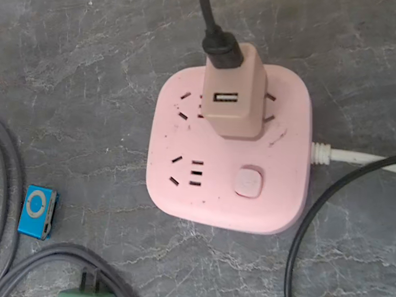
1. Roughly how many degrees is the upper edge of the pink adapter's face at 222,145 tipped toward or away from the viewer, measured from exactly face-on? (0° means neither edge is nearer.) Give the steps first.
Normal (right, down, forward): [-0.28, -0.24, -0.93]
Result: 15 degrees away.
